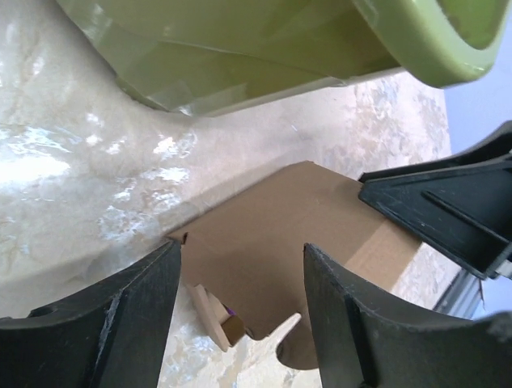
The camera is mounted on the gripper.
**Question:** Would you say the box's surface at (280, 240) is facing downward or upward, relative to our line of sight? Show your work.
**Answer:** Normal (right, down, forward): x=-0.10, y=-0.83, z=-0.55
Result: Upward

